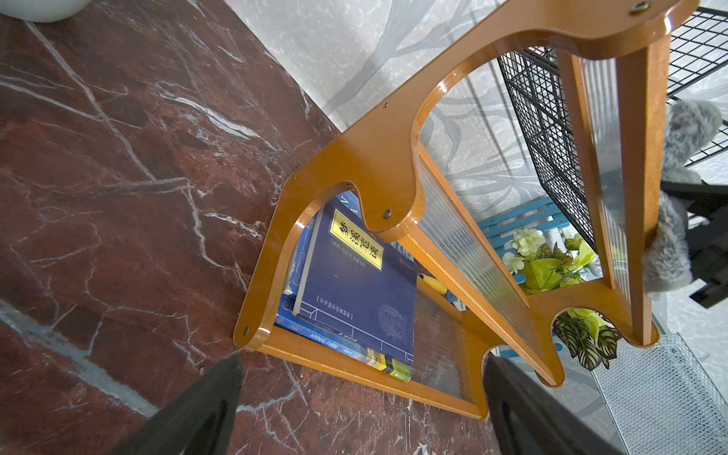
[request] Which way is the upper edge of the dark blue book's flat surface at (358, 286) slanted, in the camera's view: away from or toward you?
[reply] away
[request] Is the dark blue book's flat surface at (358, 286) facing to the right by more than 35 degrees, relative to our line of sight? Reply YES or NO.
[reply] YES
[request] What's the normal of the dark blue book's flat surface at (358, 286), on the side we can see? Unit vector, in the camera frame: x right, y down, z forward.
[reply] [0.76, -0.30, -0.57]
